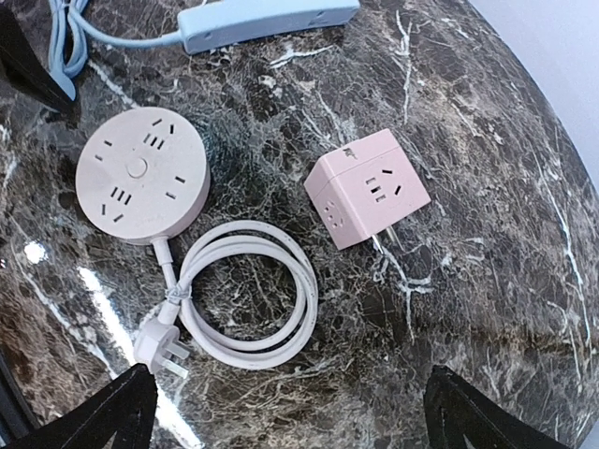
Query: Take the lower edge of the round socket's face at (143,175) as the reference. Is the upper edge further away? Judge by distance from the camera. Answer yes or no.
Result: yes
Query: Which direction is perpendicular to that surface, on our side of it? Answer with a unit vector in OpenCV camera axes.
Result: [0.18, -0.19, -0.96]
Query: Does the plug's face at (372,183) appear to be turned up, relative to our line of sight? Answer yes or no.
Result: yes
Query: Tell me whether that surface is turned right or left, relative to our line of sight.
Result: right
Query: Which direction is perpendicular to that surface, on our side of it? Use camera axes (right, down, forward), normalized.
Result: [0.17, -0.19, -0.97]
